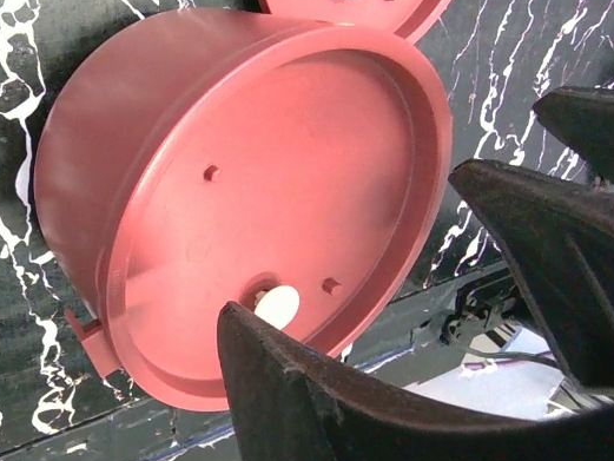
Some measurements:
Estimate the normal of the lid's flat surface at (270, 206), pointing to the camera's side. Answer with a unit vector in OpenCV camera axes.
(0.66, 0.44, -0.61)

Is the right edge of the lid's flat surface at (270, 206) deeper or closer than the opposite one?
deeper

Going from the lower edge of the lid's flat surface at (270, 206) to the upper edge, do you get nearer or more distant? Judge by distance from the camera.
nearer

